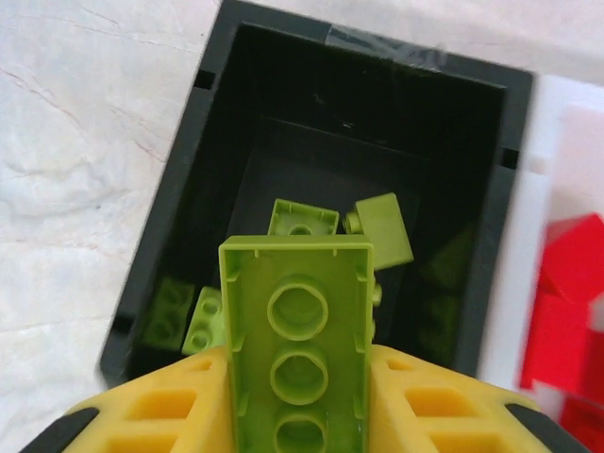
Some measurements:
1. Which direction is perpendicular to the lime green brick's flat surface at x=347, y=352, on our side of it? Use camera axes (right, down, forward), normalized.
[-0.03, 0.12, -0.99]
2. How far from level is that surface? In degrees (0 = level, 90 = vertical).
16 degrees
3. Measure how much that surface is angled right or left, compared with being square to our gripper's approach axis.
left by 3 degrees
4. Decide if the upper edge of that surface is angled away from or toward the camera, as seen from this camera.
toward
